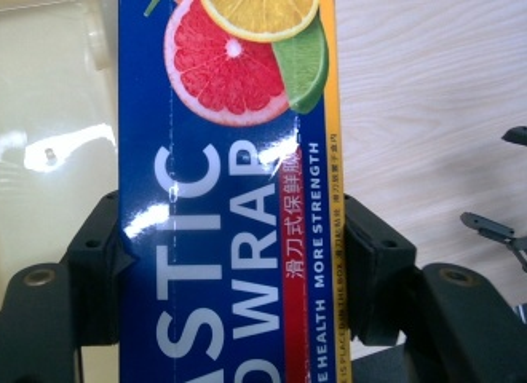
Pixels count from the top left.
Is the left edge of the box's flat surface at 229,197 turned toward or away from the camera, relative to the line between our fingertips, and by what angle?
0 degrees

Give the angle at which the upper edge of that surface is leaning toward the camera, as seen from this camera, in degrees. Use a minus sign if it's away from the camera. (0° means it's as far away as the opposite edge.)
-4

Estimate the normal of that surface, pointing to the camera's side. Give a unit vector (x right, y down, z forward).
(0.21, -0.08, -0.97)

